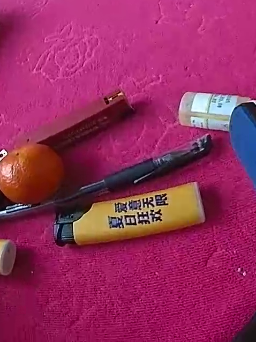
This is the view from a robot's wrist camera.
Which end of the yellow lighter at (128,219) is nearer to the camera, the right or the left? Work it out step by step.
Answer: Ends: right (201,199); left (53,231)
Axis, left to right (right, down, forward): (0.95, -0.25, -0.21)
Result: Right.
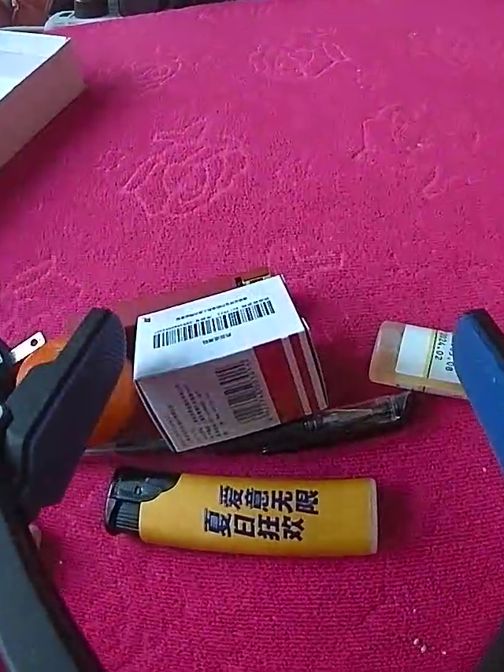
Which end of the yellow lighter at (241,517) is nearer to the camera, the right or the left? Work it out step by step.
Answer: Ends: right (377,517); left (106,501)
Axis, left to right (right, down, forward): (0.98, -0.02, -0.20)
Result: Right.
